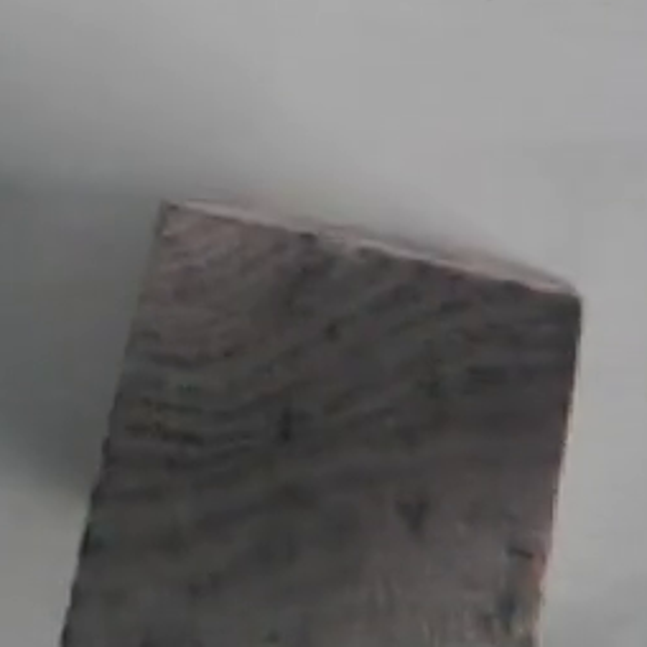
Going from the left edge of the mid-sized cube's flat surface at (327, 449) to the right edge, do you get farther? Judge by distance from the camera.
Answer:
no
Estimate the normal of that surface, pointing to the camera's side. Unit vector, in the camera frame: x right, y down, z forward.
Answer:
x=-0.14, y=0.05, z=-0.99
